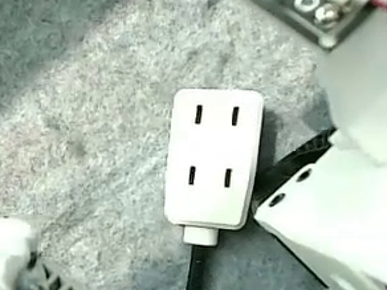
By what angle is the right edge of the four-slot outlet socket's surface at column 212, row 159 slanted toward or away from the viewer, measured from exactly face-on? away from the viewer by 3°
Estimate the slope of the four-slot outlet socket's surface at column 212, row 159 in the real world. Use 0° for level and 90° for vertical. 7°
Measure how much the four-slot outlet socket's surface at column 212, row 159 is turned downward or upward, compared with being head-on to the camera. upward by 6°
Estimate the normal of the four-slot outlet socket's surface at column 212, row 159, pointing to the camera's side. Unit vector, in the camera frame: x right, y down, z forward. x=0.03, y=-0.12, z=-0.99
